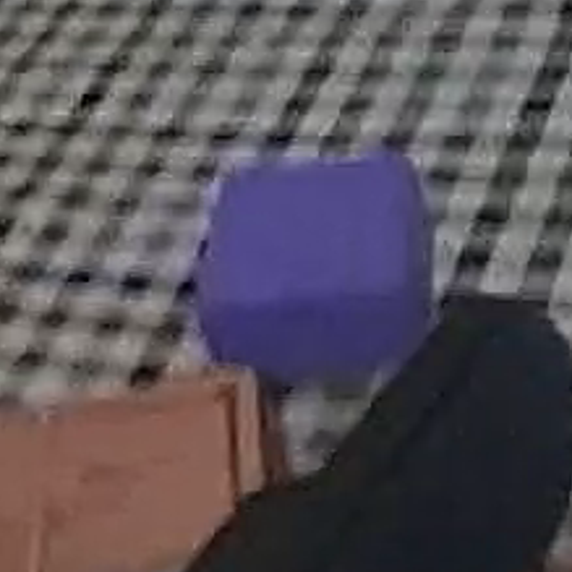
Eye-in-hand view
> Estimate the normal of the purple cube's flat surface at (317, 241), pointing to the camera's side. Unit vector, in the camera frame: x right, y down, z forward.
[-0.26, -0.70, -0.67]
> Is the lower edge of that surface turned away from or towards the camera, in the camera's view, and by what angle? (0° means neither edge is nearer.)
48° towards
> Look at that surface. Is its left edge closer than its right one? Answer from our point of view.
No
